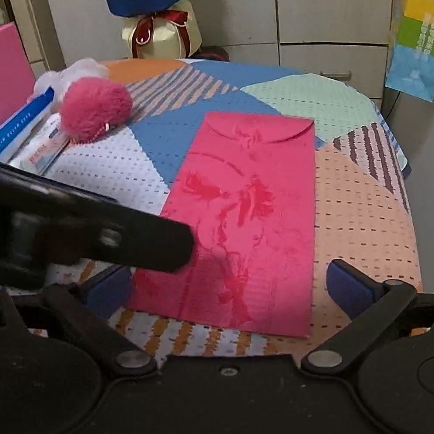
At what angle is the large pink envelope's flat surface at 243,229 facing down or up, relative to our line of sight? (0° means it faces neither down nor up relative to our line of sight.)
39° up
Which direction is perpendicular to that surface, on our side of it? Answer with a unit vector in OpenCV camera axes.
x=-0.07, y=-0.66, z=-0.75
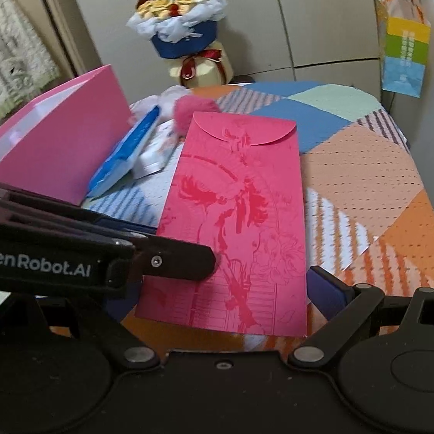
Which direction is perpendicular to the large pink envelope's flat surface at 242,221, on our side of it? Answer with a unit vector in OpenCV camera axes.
x=-0.03, y=-0.57, z=-0.82
